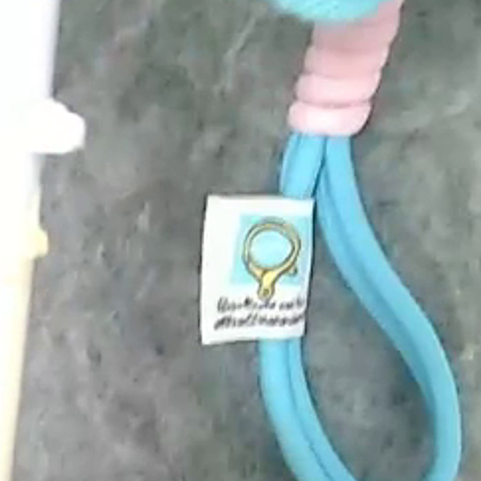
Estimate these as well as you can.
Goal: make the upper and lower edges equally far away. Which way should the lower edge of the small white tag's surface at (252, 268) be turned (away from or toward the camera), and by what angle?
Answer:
Turn it 6 deg toward the camera.
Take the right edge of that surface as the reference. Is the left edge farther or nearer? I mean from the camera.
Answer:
Nearer.
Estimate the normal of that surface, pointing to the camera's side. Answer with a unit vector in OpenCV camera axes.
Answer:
x=0.31, y=0.06, z=-0.95
